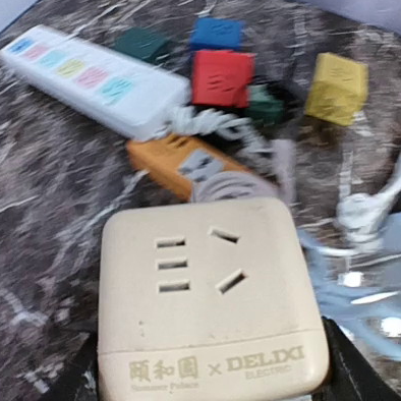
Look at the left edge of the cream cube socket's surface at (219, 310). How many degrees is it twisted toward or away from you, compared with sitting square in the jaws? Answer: 1° toward
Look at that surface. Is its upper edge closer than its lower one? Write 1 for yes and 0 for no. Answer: 0
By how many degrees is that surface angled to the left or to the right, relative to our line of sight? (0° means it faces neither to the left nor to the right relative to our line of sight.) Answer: 0°
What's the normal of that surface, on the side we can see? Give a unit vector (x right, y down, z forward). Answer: x=-0.04, y=-0.60, z=-0.80
